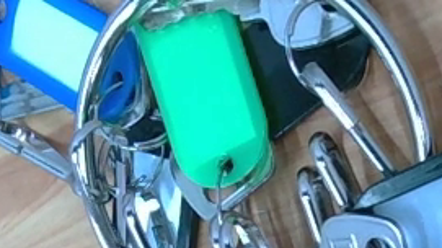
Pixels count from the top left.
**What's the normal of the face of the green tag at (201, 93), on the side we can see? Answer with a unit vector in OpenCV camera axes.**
x=-0.35, y=-0.22, z=-0.91

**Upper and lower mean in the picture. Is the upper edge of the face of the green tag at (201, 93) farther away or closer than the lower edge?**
farther away

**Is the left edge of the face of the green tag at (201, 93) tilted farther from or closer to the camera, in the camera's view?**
farther

